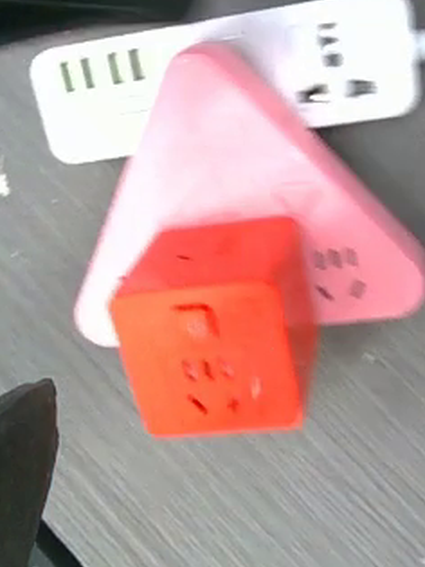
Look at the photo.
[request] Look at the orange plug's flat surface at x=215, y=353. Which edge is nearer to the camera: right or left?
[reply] Right
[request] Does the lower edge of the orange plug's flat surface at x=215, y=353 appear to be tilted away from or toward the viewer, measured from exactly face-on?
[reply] Away
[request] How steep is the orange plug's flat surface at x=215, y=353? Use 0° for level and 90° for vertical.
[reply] 25 degrees
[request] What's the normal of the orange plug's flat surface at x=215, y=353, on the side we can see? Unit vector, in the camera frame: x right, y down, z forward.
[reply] [-0.20, 0.40, -0.89]
